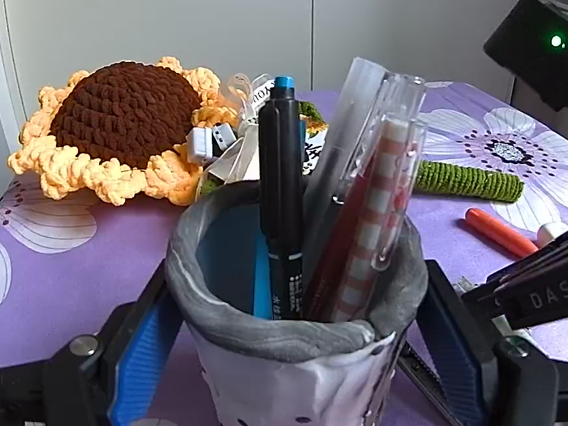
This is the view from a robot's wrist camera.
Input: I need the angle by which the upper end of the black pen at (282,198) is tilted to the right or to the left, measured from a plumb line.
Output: 0 degrees
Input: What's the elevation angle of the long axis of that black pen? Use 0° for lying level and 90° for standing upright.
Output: 65 degrees
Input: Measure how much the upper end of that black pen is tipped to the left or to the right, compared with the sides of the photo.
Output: to the left by 1 degree
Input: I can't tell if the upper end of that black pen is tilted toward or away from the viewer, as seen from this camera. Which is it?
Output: toward the viewer
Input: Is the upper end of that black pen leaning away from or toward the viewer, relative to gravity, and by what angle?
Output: away from the viewer by 25 degrees
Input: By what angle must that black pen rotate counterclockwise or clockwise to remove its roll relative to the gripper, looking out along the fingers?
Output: turn it clockwise by 1 degree
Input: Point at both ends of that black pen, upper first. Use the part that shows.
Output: (280,76) and (286,319)
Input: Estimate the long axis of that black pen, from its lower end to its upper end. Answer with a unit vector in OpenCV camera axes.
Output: [-0.02, -0.98, -0.20]
